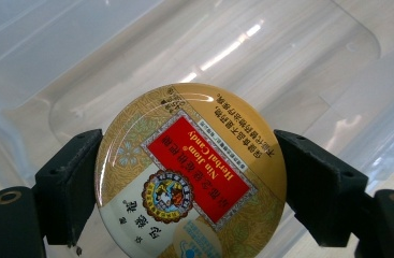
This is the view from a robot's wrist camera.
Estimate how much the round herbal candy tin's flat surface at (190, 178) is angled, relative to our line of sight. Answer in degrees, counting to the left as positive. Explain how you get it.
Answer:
Normal (right, down, forward): (0.15, -0.14, -0.98)
Result: -7
